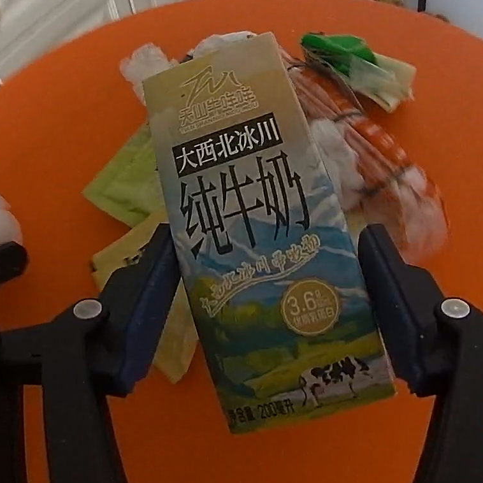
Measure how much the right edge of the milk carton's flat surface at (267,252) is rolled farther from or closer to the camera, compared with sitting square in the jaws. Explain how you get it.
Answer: Normal (right, down, forward): [-0.19, -0.06, -0.98]
Line between the fingertips: [1.00, 0.01, -0.06]
Result: 7° closer
